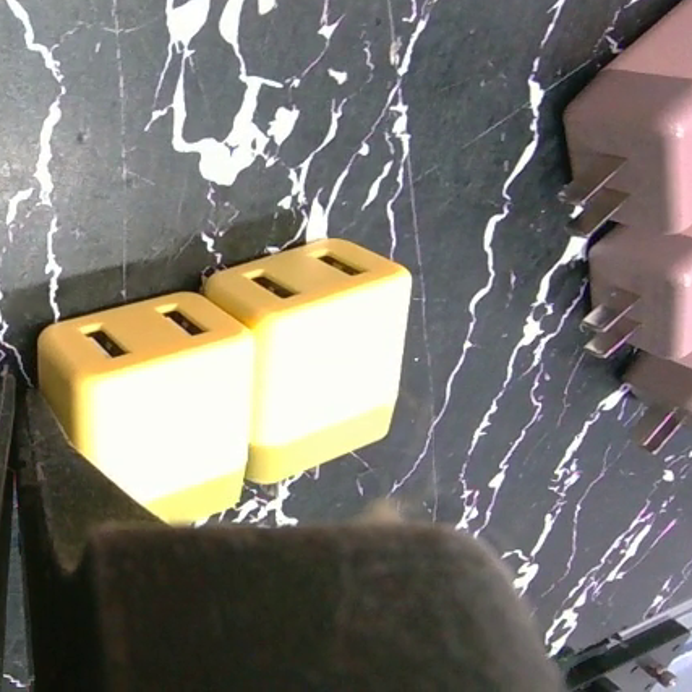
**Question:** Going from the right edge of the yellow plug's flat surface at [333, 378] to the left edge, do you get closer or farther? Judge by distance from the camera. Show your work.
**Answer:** Normal (right, down, forward): x=0.68, y=0.38, z=-0.63
Result: closer

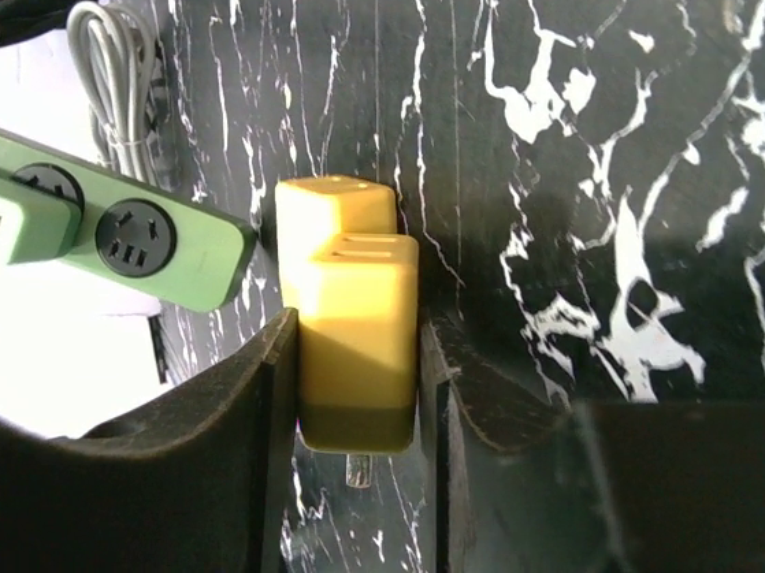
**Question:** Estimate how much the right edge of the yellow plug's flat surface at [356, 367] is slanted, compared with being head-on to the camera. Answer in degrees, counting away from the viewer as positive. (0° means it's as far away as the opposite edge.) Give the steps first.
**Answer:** Normal (right, down, forward): x=0.00, y=0.22, z=-0.98
Result: -3

